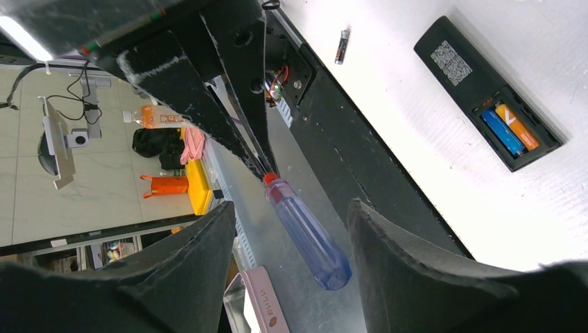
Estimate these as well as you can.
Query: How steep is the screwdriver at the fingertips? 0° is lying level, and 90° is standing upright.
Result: 9°
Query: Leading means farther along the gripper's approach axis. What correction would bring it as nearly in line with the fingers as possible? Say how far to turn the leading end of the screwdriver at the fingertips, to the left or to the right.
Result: Turn it to the right by 25°
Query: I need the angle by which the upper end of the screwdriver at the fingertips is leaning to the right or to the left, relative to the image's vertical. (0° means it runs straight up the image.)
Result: To the left by 35°
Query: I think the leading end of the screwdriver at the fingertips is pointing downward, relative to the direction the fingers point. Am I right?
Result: Yes
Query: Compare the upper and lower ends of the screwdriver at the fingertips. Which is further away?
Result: The upper end
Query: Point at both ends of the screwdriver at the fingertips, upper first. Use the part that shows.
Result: x=265, y=174 and x=343, y=286
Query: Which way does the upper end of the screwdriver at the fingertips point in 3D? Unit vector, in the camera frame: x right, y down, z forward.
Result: (-0.39, -0.43, 0.81)
